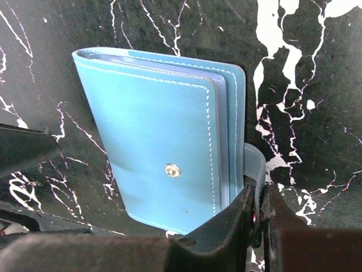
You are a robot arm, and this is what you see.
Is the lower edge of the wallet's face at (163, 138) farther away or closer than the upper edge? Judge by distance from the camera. farther away
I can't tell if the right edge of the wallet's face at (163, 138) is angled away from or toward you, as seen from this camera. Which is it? toward
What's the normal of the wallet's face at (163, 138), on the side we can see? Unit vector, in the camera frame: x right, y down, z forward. [-0.45, 0.52, -0.73]
